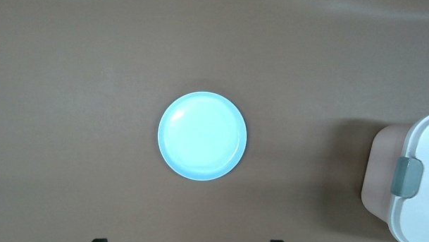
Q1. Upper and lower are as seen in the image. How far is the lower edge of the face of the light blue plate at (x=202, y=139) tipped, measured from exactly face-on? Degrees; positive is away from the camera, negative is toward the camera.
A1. 4

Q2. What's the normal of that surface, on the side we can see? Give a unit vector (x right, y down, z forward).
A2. (0.02, 0.00, -1.00)

